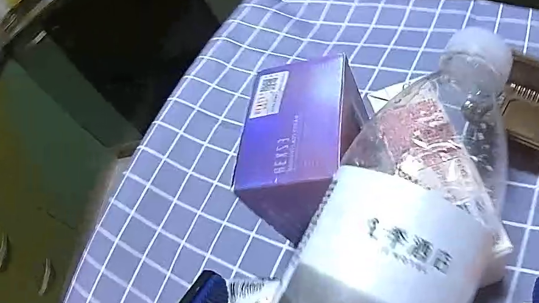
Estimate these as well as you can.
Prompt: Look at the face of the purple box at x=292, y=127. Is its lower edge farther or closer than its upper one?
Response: Closer.

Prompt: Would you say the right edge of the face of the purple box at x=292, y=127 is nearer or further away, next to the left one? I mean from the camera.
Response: Nearer.

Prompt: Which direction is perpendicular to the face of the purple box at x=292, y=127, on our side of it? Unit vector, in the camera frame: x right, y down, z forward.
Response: [-0.39, -0.52, -0.76]

